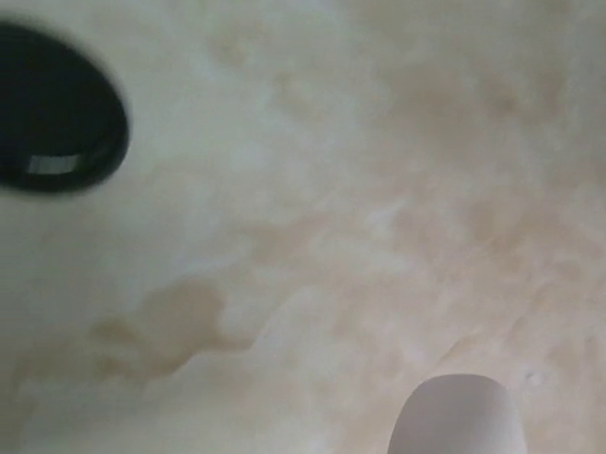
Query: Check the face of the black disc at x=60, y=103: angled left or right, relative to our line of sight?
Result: Right.
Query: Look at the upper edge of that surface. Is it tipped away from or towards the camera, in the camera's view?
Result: Away.
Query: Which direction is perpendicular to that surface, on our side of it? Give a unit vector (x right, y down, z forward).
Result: [0.41, -0.41, -0.81]
